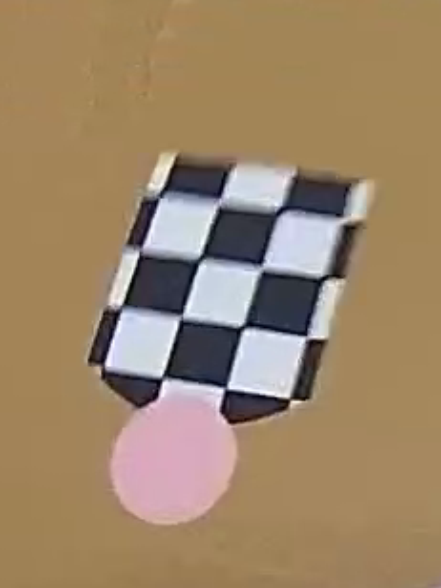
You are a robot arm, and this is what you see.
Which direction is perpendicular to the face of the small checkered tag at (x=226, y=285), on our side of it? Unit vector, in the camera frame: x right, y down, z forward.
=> (-0.24, -0.45, -0.86)
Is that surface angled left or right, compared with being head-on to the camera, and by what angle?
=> Left by 16 deg.
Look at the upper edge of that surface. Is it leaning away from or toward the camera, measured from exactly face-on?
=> Away from the camera.
